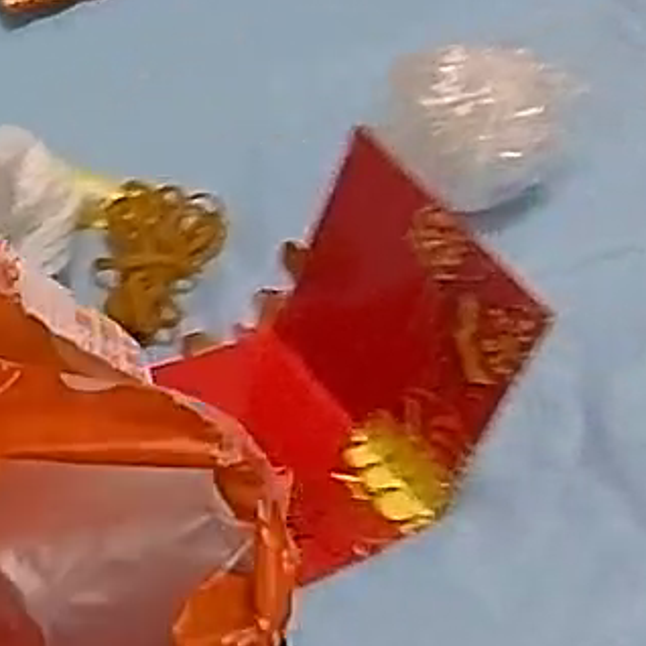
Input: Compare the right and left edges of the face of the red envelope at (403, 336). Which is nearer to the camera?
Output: the right edge
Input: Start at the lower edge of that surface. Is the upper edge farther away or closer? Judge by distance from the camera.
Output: closer
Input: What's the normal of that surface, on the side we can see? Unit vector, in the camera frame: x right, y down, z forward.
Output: [-0.77, 0.24, -0.59]
